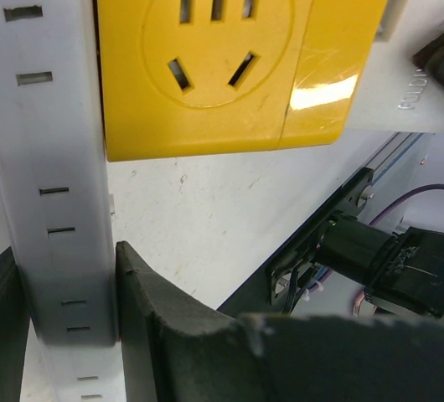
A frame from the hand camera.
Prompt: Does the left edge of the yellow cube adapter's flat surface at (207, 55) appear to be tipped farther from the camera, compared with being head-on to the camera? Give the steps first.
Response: Normal (right, down, forward): (0.25, 0.52, -0.82)
Result: Nope.

